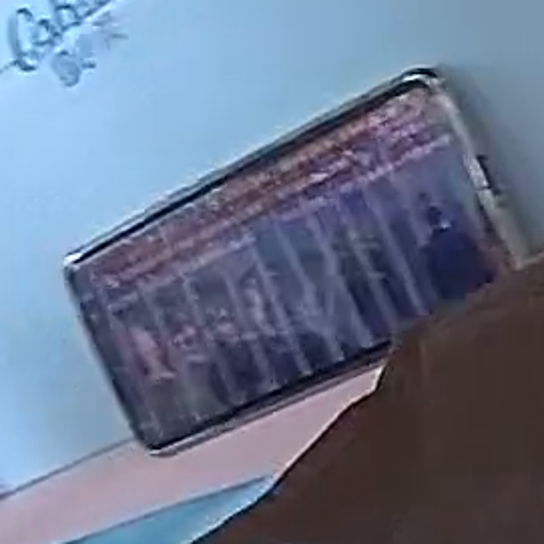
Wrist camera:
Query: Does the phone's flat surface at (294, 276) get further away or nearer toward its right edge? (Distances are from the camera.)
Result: nearer
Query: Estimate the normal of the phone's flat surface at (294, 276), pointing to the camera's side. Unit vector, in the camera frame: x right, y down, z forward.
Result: [-0.50, 0.19, -0.84]
